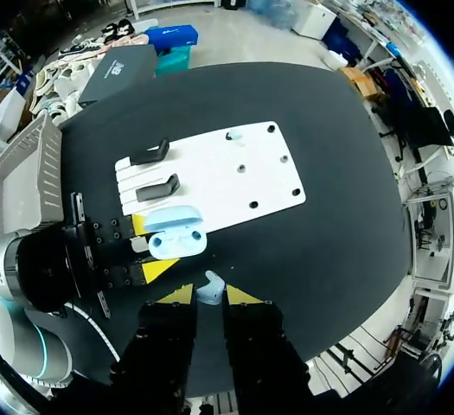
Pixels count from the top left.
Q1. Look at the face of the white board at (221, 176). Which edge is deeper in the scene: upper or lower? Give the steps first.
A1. Normal (right, down, forward): [0.12, -0.11, -0.99]
Result: the upper edge

